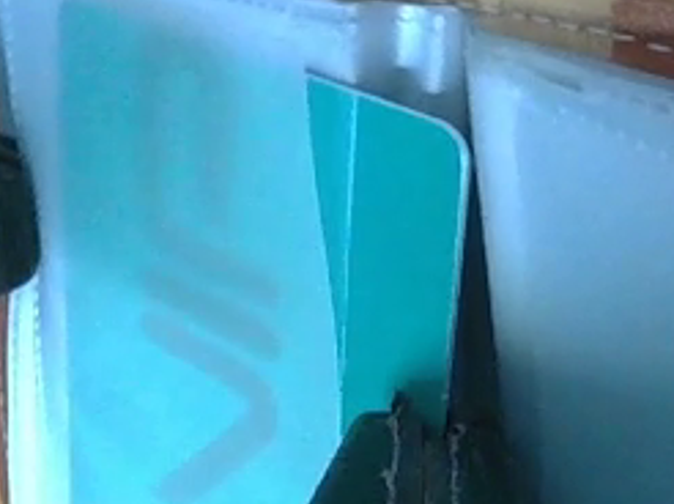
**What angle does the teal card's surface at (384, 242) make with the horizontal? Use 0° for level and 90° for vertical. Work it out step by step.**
Normal (right, down, forward): [-0.71, 0.26, -0.65]
Up: [-0.68, 0.30, -0.67]
Result: 3 degrees

